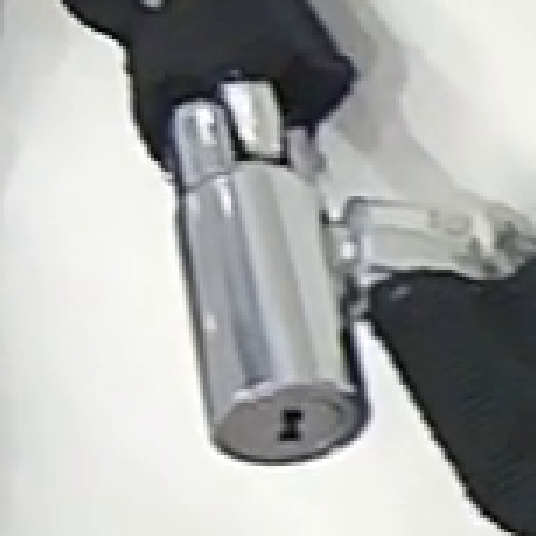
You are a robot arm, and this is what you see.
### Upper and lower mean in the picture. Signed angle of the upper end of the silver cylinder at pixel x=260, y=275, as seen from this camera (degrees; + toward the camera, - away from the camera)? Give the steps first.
Ends: upper x=219, y=84; lower x=301, y=461
Axis, lower to upper (right, down, forward): x=-0.15, y=-0.83, z=0.53
Result: -32

